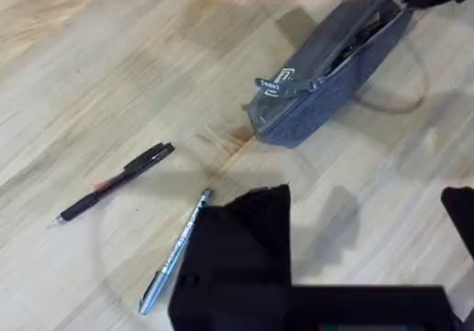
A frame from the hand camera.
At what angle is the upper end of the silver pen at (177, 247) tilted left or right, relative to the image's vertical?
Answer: right by 28°
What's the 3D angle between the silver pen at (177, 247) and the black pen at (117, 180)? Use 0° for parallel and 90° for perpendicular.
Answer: 25°
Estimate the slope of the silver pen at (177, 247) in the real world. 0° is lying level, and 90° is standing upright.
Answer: 3°
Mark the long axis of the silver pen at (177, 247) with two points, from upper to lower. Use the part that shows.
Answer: (209, 189) and (141, 314)
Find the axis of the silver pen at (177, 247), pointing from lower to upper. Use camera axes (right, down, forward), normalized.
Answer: x=0.45, y=-0.87, z=0.18
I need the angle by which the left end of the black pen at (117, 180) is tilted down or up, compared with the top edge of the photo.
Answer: down by 35°
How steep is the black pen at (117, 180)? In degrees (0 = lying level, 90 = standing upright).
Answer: 0°
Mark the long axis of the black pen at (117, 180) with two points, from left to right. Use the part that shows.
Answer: (55, 223) and (171, 143)
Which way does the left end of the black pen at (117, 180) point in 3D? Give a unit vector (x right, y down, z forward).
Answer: x=-0.79, y=0.60, z=-0.13
